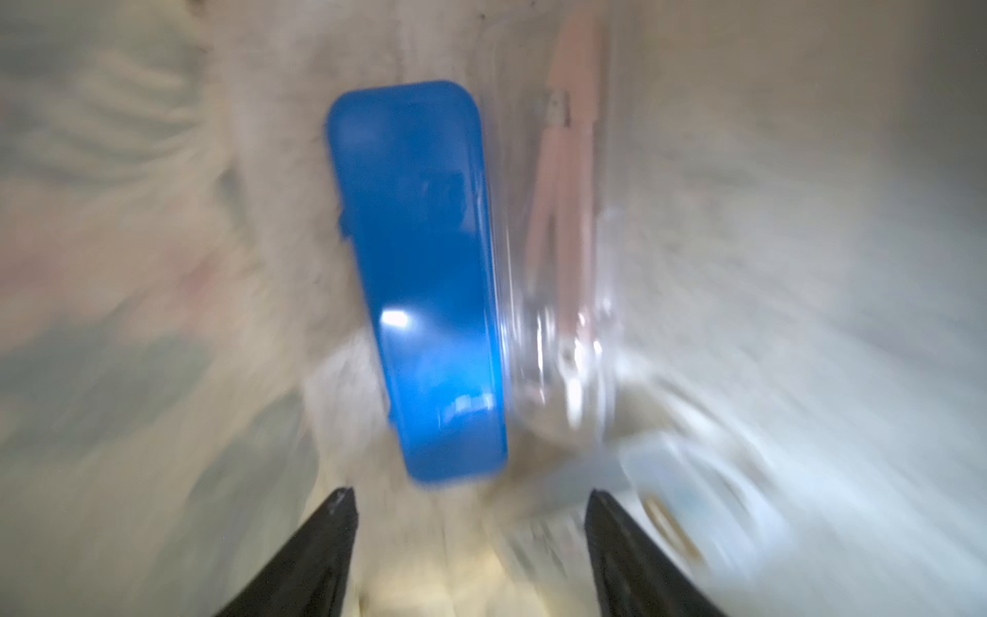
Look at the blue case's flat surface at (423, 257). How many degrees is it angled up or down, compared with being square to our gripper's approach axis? Up by 6 degrees
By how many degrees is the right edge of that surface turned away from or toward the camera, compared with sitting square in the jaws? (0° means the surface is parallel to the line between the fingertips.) Away from the camera by 4 degrees
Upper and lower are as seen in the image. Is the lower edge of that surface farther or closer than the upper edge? Farther
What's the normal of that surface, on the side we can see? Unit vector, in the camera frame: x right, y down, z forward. [0.10, 0.35, -0.93]
